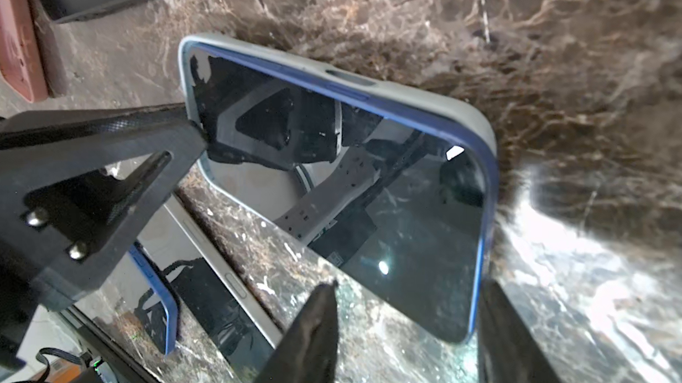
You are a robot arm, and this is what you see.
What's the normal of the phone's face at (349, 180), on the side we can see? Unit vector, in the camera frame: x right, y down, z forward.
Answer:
(-0.66, 0.47, -0.59)
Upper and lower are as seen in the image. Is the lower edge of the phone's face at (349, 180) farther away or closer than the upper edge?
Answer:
Farther away
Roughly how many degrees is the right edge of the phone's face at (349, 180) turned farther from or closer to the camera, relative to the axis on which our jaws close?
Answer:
Closer by 33°
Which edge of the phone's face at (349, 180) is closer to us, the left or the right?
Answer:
Right
